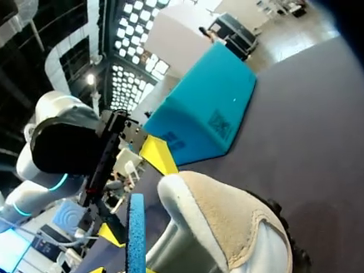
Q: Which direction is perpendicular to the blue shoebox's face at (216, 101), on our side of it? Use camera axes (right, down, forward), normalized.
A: (0.48, -0.26, -0.84)
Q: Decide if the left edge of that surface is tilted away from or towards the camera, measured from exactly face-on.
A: towards the camera
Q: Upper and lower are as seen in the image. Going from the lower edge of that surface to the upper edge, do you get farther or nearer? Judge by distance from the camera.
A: farther
